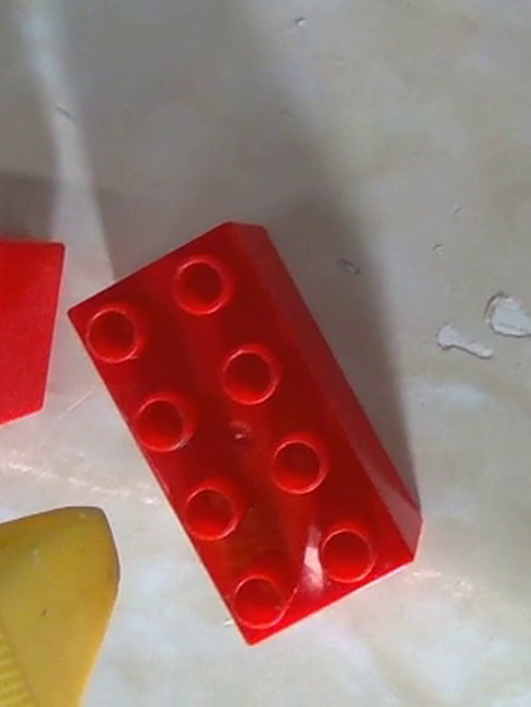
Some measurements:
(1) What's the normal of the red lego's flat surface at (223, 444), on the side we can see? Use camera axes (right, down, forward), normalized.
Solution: (-0.23, 0.11, -0.97)
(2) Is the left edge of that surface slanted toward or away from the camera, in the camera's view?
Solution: away from the camera
